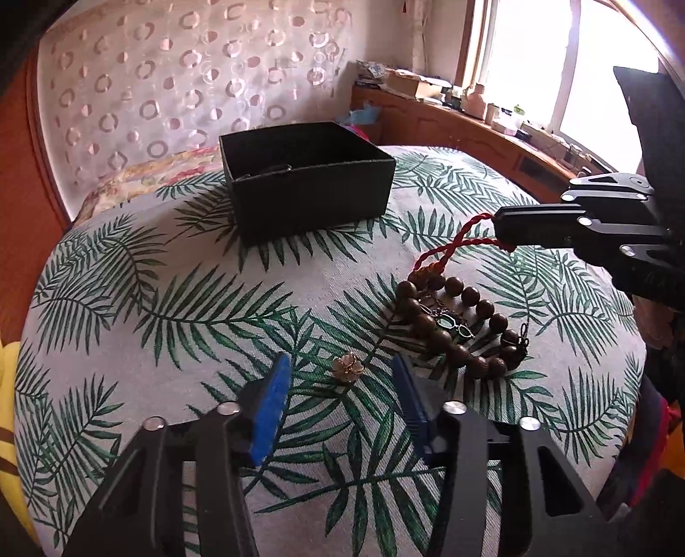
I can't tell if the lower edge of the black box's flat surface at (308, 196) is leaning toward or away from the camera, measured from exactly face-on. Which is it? Away
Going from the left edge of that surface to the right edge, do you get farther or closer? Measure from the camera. Farther
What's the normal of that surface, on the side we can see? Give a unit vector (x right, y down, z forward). [0.44, 0.70, -0.57]
